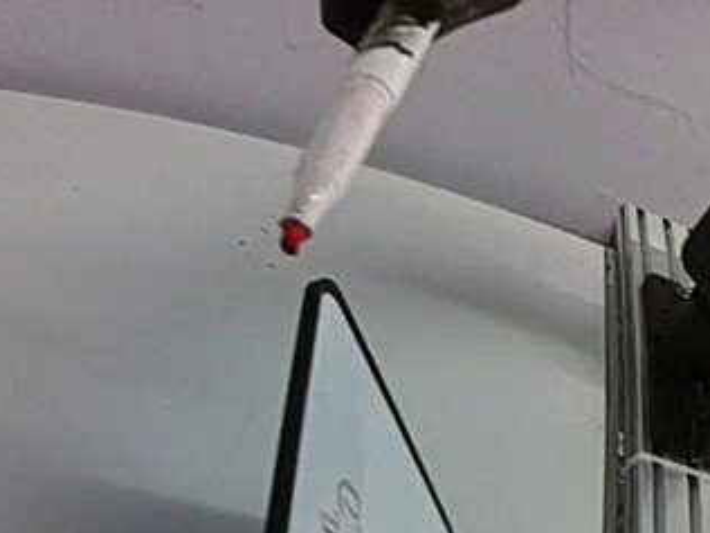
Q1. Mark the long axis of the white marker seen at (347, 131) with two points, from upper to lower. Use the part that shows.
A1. (411, 10) and (287, 253)

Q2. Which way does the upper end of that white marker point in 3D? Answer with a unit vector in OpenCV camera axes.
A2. x=0.33, y=-0.79, z=0.51

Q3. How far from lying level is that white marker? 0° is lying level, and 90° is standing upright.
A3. 19 degrees

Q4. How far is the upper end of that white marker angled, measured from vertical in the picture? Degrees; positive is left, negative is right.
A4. -27

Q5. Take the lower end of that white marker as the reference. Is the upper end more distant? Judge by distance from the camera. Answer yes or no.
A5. Yes

